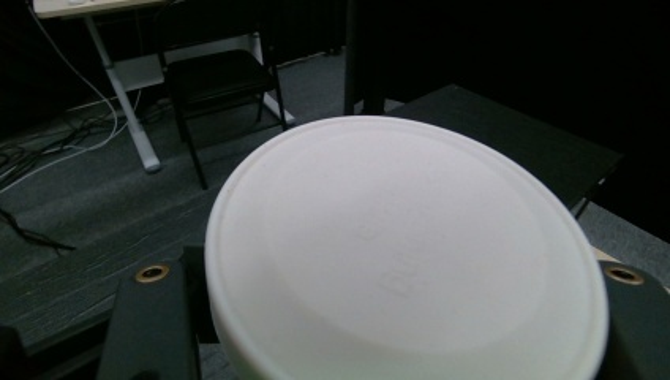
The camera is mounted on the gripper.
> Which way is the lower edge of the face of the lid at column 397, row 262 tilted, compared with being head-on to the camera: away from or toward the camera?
toward
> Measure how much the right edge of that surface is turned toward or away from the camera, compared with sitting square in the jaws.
2° away
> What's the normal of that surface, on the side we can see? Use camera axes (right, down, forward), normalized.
[0.03, -0.69, -0.72]
